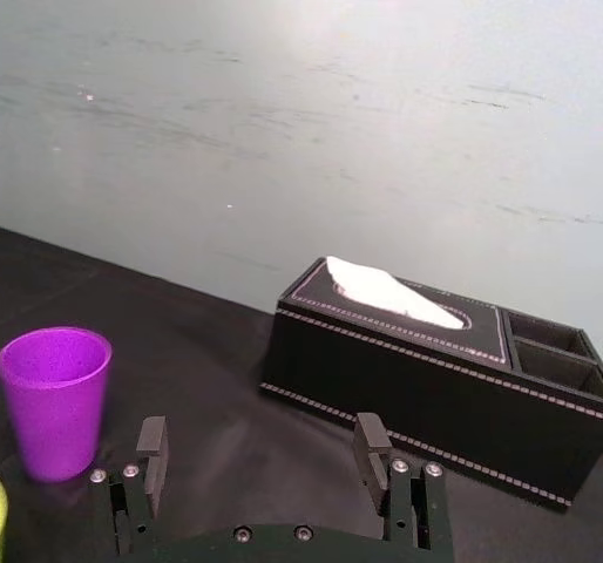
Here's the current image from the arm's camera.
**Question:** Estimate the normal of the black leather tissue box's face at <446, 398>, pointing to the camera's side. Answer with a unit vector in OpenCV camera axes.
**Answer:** (-0.31, 0.31, -0.90)

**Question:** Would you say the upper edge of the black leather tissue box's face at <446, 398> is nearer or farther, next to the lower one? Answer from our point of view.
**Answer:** Nearer

